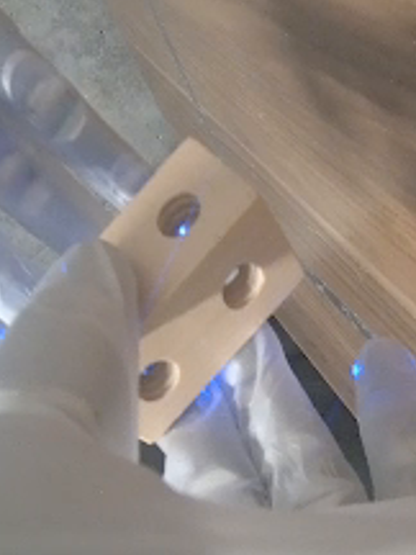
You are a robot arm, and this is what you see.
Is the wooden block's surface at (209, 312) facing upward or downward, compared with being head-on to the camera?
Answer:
Down
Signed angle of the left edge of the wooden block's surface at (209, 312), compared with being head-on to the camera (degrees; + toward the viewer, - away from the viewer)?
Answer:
25
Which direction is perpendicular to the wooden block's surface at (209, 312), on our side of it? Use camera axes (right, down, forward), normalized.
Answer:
x=0.39, y=0.29, z=-0.87
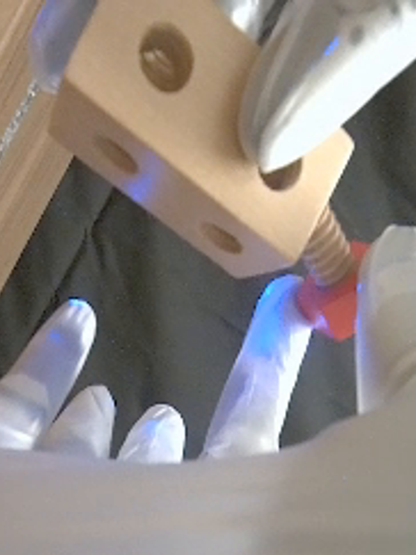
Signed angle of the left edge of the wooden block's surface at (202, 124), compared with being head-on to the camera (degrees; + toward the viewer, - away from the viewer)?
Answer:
19
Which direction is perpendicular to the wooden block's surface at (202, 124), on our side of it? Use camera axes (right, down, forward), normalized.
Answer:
x=0.32, y=-0.10, z=-0.94
